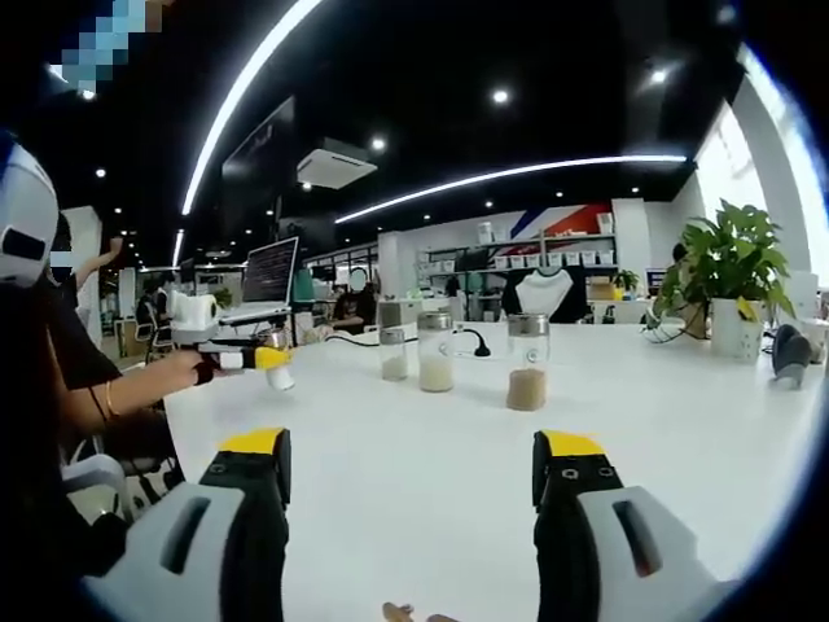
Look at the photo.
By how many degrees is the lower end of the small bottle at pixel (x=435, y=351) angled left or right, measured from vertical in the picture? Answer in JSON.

{"direction": "right", "degrees": 2}

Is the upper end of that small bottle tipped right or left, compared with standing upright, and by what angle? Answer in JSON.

{"direction": "right", "degrees": 1}

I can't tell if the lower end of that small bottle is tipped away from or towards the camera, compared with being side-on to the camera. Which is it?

away

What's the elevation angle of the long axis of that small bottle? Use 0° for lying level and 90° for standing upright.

89°

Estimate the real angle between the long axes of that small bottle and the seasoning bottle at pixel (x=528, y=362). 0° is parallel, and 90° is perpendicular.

2°

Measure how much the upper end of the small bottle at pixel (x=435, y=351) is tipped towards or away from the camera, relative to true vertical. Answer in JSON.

{"direction": "towards", "degrees": 1}

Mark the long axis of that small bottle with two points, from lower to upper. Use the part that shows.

(x=436, y=391) and (x=434, y=312)

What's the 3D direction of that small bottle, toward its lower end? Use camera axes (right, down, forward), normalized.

[0.04, 1.00, 0.09]

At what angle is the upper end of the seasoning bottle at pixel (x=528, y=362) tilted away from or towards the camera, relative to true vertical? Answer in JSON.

{"direction": "away", "degrees": 1}

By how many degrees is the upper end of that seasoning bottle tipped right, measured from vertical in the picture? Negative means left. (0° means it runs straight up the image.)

1

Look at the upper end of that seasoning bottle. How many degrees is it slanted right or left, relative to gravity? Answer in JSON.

{"direction": "left", "degrees": 1}

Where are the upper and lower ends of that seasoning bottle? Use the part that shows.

(x=528, y=314) and (x=526, y=409)

